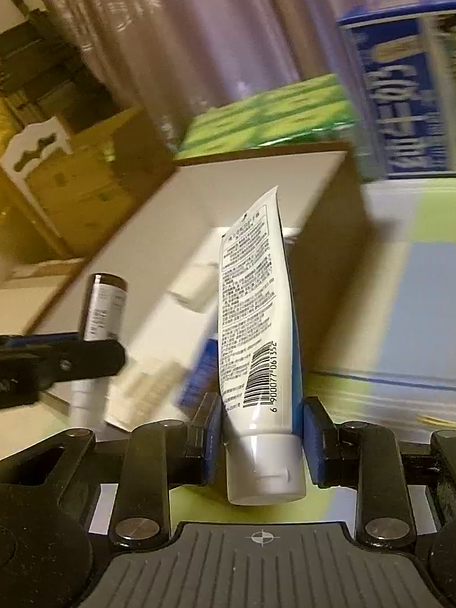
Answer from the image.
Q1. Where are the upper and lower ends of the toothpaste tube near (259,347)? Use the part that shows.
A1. (253,189) and (265,504)

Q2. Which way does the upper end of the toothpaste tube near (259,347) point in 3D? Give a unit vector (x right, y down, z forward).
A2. (0.01, -0.78, 0.62)

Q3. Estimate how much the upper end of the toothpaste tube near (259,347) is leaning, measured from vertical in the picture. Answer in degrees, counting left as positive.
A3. 2

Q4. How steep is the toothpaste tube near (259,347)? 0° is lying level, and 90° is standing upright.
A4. 7 degrees

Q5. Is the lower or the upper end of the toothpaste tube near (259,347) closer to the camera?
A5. the lower end

